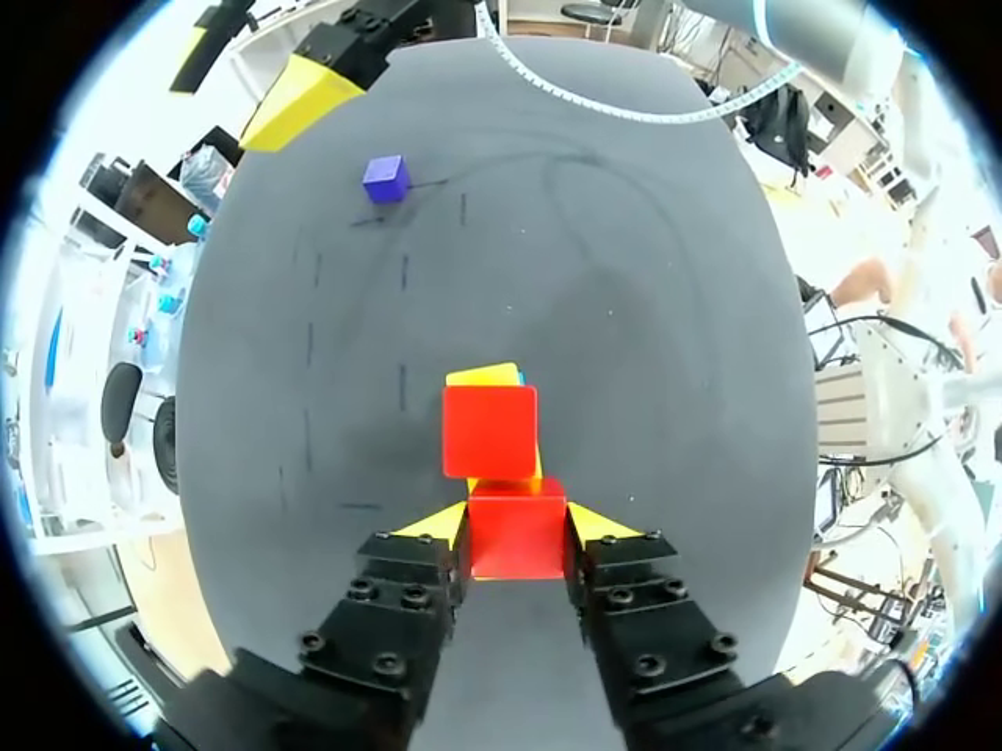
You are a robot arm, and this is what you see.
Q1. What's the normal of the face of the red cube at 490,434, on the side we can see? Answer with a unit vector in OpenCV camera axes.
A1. [-0.05, -0.13, -0.99]

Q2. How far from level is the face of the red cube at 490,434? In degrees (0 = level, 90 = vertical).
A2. 2 degrees.

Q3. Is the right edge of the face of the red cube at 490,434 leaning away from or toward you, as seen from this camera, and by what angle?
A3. Toward me by 5 degrees.

